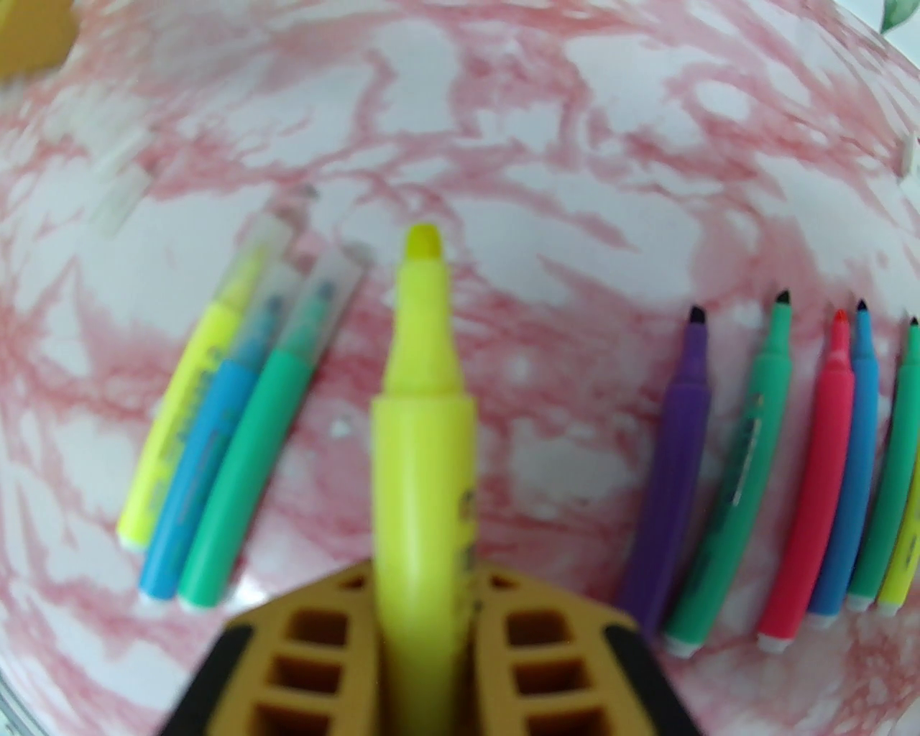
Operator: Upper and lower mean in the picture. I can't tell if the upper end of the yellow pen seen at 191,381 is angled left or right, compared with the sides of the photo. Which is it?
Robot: Right
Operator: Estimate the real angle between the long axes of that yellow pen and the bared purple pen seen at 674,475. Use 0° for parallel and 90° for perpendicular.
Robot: 11 degrees
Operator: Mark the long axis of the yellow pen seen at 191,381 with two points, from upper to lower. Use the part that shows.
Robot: 277,218 and 127,548
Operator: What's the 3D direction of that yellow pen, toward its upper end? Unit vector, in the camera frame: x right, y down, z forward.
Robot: (0.42, -0.90, 0.16)
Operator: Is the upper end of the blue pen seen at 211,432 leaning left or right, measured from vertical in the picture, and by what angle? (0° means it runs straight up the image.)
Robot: Right by 23 degrees
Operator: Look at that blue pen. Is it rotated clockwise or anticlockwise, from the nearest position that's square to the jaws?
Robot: Clockwise
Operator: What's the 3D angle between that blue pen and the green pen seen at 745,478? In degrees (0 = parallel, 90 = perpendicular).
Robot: 2 degrees
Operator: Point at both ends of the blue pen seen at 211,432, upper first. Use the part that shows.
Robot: 291,266 and 152,598
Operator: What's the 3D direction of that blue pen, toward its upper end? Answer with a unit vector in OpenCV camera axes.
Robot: (0.39, -0.90, 0.18)
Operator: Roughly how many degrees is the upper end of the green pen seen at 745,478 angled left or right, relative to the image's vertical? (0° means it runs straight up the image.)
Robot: Right by 16 degrees
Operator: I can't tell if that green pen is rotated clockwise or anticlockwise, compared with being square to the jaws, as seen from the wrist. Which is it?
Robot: Clockwise
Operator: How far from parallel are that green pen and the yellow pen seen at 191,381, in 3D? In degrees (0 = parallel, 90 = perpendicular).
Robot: 3 degrees
